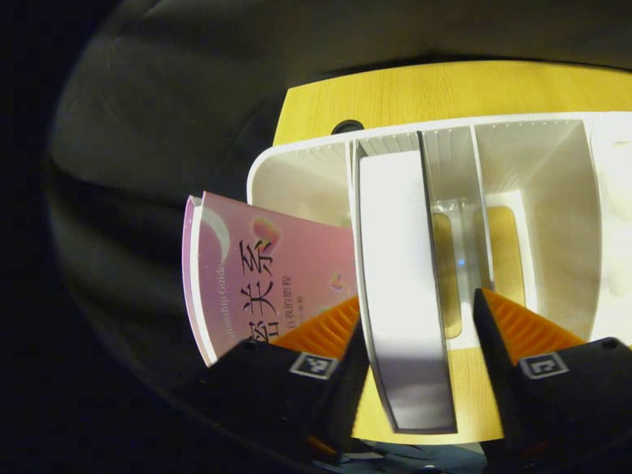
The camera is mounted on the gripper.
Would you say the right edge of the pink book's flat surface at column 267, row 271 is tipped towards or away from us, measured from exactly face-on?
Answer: Away
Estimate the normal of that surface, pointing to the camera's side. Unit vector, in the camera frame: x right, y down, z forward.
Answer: [0.75, -0.03, -0.66]
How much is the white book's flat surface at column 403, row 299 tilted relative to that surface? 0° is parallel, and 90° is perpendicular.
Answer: 77°
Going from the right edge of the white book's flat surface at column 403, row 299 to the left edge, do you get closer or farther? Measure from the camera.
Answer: Farther
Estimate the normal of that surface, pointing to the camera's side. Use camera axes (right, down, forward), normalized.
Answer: [-0.47, -0.03, -0.88]
